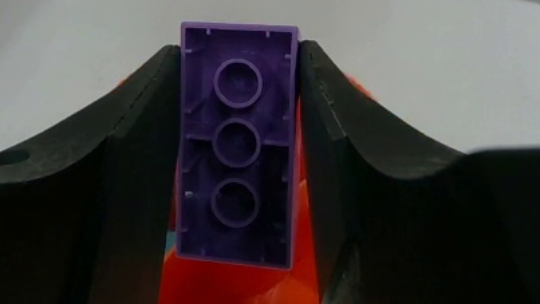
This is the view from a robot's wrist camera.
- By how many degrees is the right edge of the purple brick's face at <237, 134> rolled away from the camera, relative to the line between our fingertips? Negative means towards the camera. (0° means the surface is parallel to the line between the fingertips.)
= -6
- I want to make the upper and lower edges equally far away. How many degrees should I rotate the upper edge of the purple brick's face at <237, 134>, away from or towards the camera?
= turn it 5 degrees away from the camera
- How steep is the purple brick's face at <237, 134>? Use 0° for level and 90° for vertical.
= 41 degrees
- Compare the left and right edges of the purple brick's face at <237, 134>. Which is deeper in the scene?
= left
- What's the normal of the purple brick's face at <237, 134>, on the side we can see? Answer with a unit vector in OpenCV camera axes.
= [-0.09, 0.12, -0.99]
